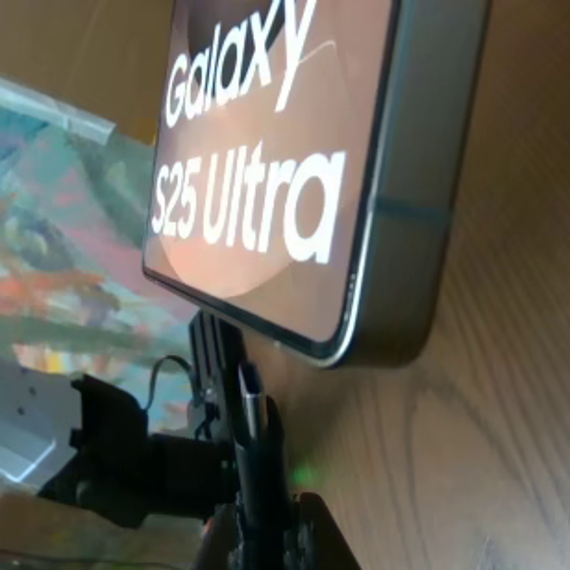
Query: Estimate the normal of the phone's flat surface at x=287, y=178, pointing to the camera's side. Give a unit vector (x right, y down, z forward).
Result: (-0.89, -0.12, -0.44)
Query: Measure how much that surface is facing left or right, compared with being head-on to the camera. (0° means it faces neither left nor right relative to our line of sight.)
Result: 65° left.
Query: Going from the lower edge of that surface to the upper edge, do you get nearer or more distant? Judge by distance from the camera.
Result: More distant.
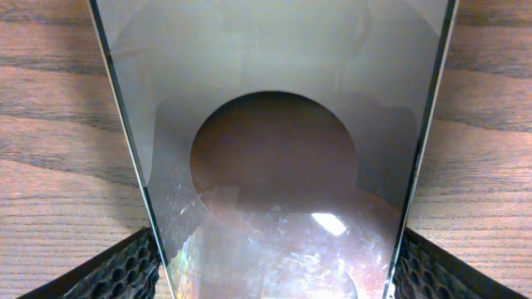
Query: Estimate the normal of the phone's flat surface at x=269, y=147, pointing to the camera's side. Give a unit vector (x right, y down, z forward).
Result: (-0.01, 0.38, -0.92)
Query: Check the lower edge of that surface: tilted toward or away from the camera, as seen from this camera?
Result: Away.
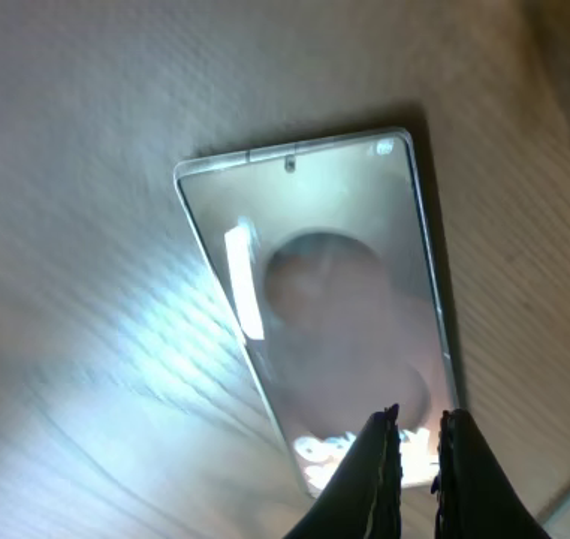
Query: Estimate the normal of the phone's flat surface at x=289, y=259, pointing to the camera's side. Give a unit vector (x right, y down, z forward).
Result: (-0.16, 0.53, -0.83)
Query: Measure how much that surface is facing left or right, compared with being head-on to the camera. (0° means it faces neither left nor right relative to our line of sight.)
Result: 10° left.
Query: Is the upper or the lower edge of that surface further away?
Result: Lower.
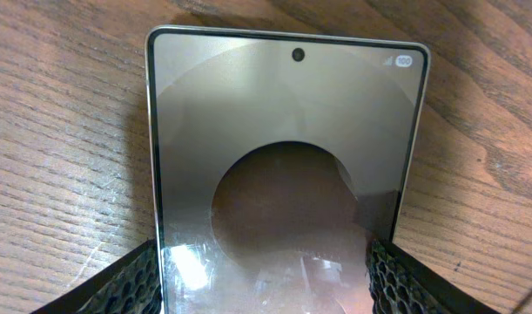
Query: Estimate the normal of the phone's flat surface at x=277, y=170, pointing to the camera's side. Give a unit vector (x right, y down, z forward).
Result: (0.14, 0.30, -0.94)
